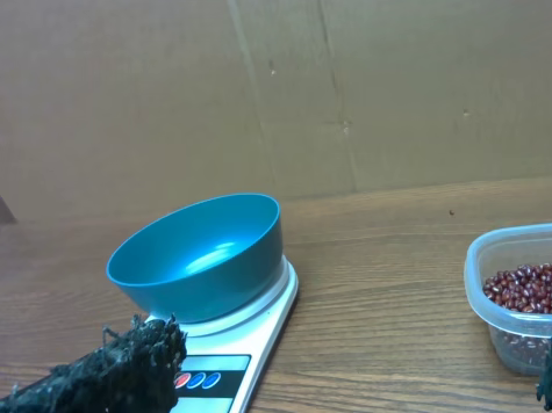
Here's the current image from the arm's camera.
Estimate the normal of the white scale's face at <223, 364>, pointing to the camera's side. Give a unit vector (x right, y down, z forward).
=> [-0.31, -0.83, -0.47]
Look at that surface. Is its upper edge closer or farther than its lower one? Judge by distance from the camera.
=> farther
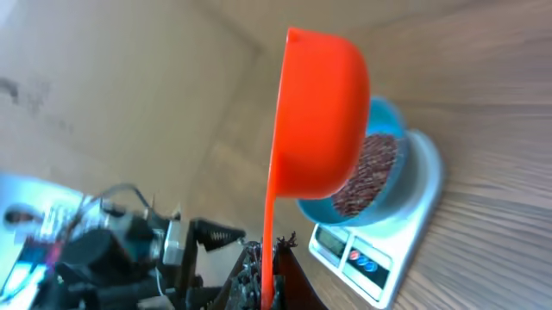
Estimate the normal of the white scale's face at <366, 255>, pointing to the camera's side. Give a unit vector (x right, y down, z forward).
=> [-0.81, -0.29, -0.51]
